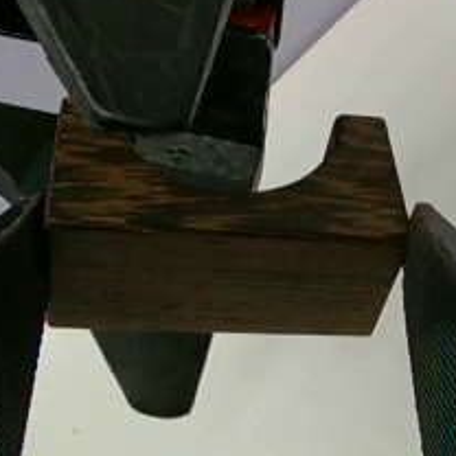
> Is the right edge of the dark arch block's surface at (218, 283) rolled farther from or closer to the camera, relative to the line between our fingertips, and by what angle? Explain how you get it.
Normal (right, down, forward): x=0.05, y=0.76, z=-0.65
Line between the fingertips: x=1.00, y=0.01, z=-0.05
Result: 5° farther from the camera.
